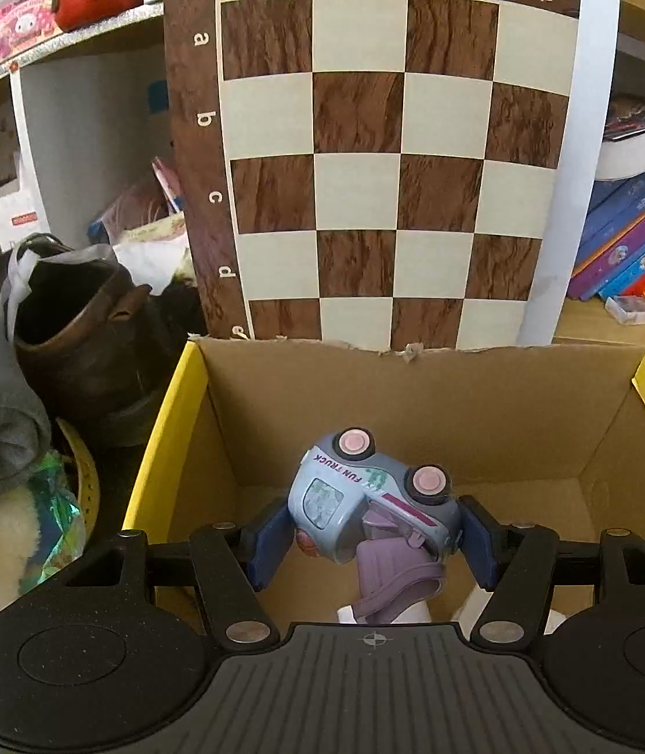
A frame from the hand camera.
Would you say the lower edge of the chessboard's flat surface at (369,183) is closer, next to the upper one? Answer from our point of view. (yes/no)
no
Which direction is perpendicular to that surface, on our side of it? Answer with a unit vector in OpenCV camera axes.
x=-0.04, y=0.66, z=-0.75
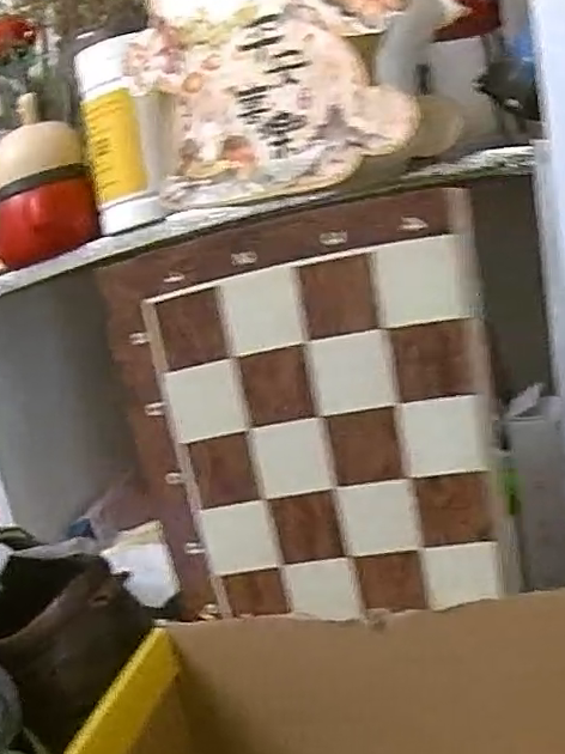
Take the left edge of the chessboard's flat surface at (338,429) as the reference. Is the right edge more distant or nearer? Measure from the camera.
nearer
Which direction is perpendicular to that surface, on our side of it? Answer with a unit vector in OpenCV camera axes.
x=-0.31, y=0.20, z=-0.93
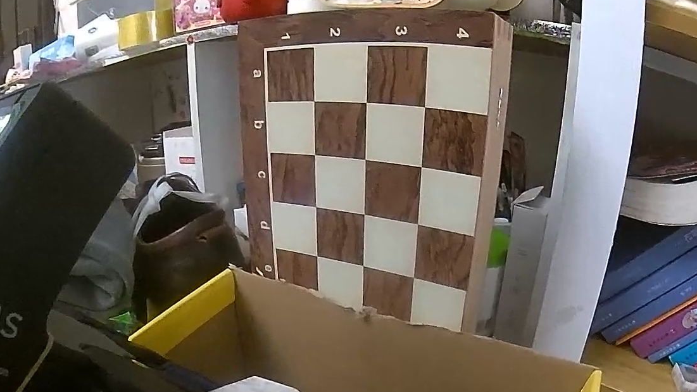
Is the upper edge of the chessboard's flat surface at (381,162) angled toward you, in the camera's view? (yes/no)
yes
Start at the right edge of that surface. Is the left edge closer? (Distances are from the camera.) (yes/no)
no
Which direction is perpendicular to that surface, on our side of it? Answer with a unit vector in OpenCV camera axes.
x=-0.48, y=0.23, z=-0.85
